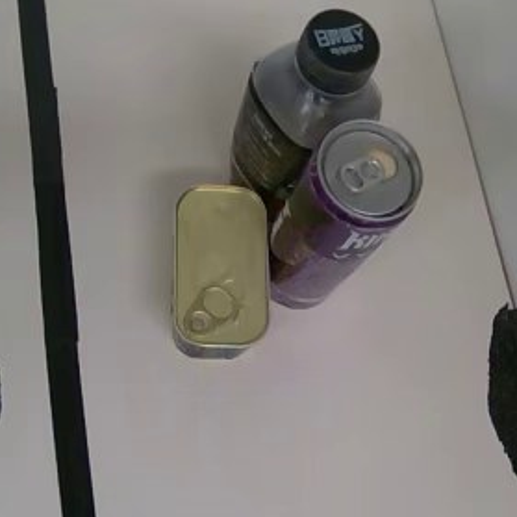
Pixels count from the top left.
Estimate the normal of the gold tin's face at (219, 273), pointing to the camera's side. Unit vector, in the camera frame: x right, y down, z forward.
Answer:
(0.17, -0.30, -0.94)
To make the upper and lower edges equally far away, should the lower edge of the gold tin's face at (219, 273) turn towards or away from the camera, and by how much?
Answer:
turn it away from the camera by 16°
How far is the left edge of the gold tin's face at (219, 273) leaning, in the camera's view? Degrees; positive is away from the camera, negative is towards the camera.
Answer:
-7
